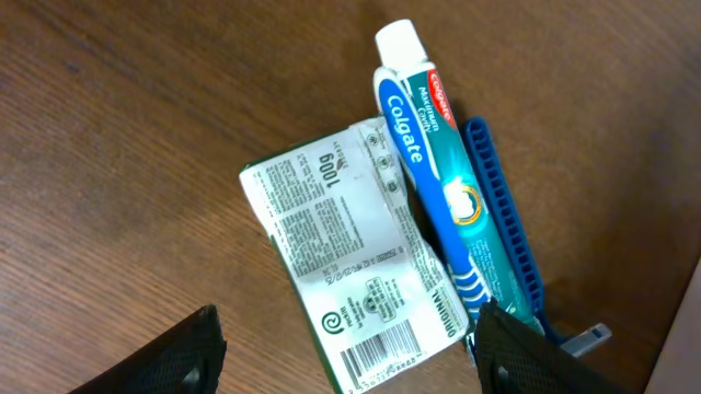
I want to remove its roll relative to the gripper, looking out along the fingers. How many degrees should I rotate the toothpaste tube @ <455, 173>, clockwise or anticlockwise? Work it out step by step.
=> Ends: upper <394, 21>; lower <517, 331>
Axis, lower to upper (right, down, forward): [-0.39, -0.92, -0.08]
Fingers: [0.01, -0.44, 0.90]
Result: Turn it clockwise by 25°
